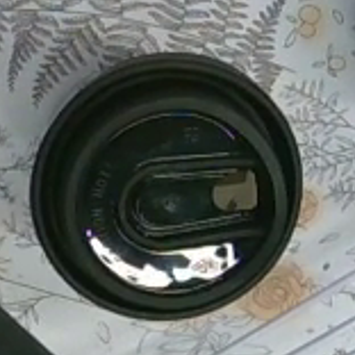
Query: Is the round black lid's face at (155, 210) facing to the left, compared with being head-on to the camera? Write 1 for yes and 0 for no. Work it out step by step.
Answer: Normal (right, down, forward): [0.26, 0.23, -0.94]
Result: 0
